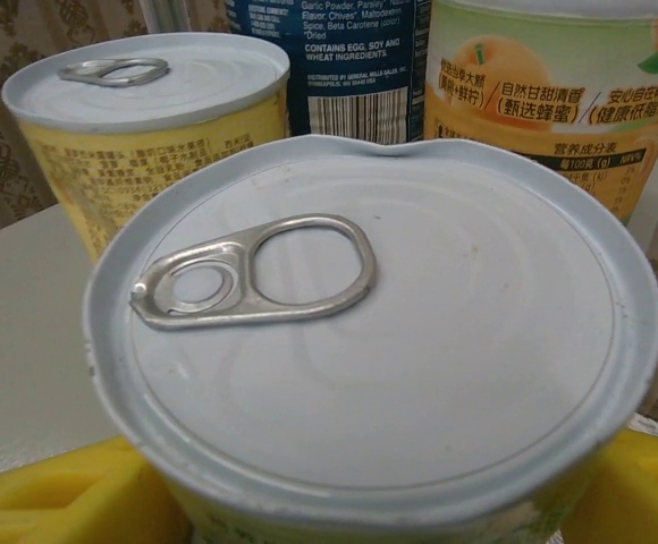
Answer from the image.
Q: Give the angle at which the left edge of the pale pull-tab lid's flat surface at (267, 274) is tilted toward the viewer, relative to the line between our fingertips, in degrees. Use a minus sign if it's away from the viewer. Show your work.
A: Normal (right, down, forward): (-0.08, -0.75, -0.65)
Line between the fingertips: (1.00, -0.02, -0.08)
Result: -1
